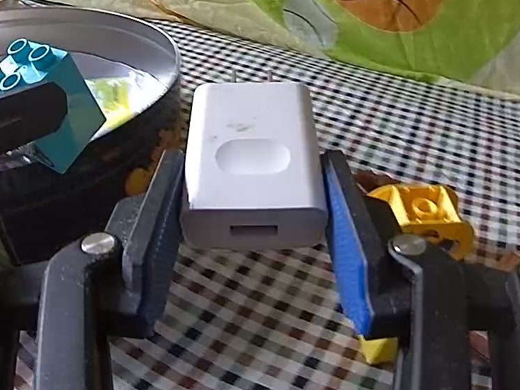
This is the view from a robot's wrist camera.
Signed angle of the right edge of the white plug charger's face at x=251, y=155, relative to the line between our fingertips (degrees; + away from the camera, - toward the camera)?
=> -2
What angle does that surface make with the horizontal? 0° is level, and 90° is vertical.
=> 18°
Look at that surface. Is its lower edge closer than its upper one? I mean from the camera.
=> yep
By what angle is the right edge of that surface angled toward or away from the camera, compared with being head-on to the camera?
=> 2° toward
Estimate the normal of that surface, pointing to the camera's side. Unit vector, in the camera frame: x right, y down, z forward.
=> [-0.01, -0.51, -0.86]
